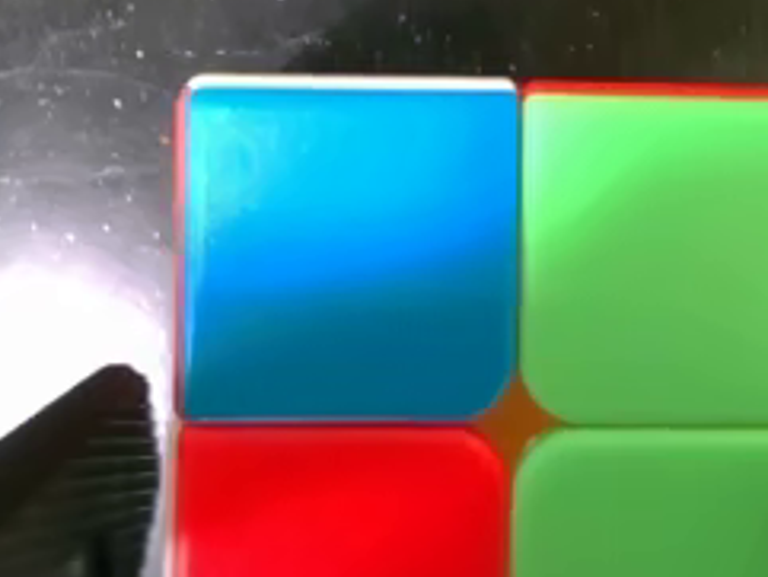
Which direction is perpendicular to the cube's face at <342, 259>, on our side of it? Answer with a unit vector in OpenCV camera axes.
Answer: x=0.00, y=0.16, z=-0.99
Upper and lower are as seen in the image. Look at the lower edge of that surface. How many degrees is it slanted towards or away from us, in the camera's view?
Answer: 8 degrees away from us
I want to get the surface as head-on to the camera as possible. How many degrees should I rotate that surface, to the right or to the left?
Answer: Turn it 2 degrees to the right
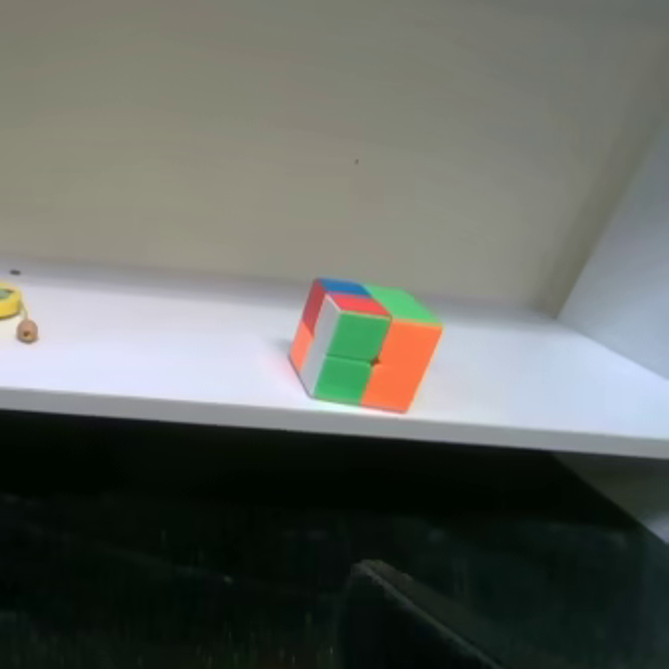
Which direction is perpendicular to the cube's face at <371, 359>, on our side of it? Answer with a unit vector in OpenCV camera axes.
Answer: x=0.25, y=0.42, z=-0.87
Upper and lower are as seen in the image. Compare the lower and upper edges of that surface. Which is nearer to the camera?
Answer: The upper edge
